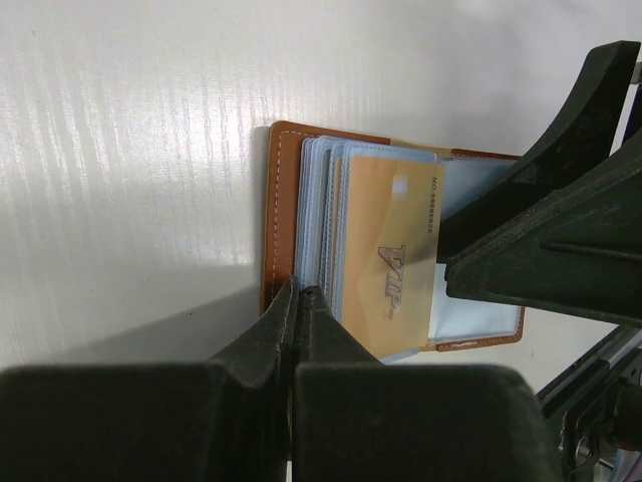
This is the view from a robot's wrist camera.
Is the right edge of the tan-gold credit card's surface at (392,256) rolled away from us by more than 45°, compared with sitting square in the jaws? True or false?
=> False
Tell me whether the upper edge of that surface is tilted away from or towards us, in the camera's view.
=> Towards us
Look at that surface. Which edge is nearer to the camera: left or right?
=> The left edge
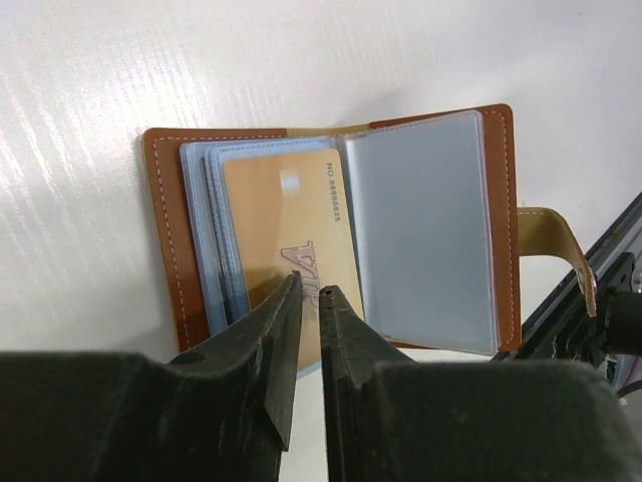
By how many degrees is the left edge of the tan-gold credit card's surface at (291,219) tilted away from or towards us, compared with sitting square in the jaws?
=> 38° towards us
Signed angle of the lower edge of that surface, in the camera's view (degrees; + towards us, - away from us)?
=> 0
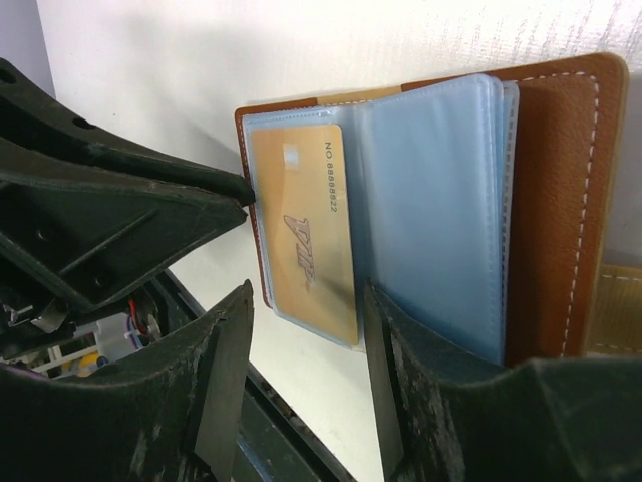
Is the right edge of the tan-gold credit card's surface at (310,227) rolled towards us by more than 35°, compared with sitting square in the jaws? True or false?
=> True
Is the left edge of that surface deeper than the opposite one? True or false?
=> True
